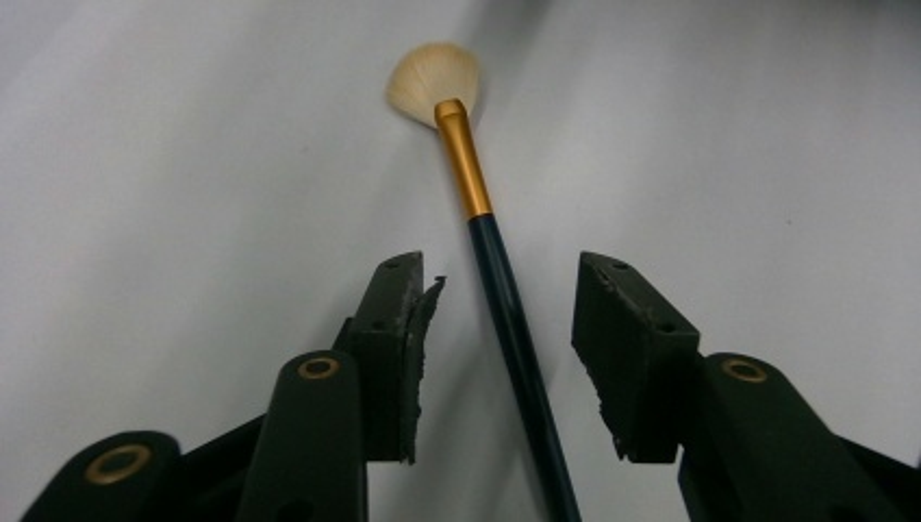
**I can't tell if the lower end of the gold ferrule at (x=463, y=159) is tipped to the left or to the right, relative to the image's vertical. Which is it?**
right

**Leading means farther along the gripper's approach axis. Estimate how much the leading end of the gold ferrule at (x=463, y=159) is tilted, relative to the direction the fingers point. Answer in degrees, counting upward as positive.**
57

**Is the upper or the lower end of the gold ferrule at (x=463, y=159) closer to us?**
lower

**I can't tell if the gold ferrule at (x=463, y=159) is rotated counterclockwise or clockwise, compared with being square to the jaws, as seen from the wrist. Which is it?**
CCW

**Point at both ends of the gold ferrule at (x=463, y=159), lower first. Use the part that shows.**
(x=479, y=215) and (x=446, y=101)

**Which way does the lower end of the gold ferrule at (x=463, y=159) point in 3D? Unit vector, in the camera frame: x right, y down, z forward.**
x=0.25, y=0.93, z=-0.26

